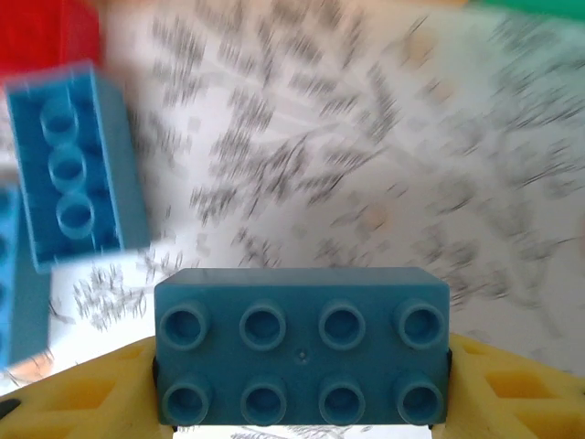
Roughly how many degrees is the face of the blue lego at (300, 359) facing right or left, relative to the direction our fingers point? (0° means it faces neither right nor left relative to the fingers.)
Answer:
right by 1 degree
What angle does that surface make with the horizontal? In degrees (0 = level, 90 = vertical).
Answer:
5 degrees
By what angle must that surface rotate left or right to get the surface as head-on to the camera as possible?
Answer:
turn it left by 2 degrees
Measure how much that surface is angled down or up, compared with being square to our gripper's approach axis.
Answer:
up by 25 degrees
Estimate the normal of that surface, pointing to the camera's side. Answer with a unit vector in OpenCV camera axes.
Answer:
(0.01, 0.00, -1.00)
